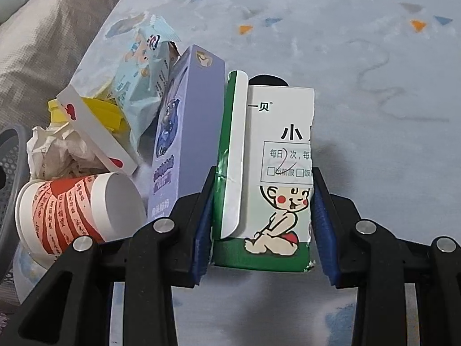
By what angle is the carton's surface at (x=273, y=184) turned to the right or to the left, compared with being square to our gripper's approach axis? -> 0°
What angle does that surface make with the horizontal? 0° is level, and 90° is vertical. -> 17°
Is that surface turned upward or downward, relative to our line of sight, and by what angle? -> 14° upward
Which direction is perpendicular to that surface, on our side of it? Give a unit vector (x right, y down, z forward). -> x=-0.10, y=-0.28, z=-0.95
